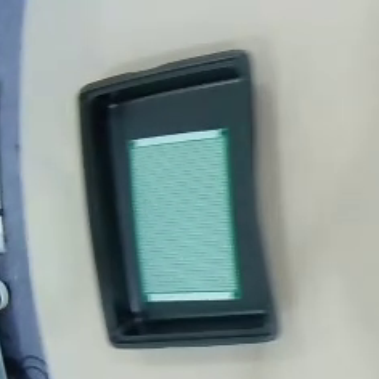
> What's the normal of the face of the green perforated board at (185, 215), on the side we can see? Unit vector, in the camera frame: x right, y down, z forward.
x=-0.44, y=0.09, z=-0.89
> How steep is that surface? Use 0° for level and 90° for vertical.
1°.
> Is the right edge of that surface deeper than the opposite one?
No.
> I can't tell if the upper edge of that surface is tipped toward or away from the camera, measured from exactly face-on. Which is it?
Toward the camera.
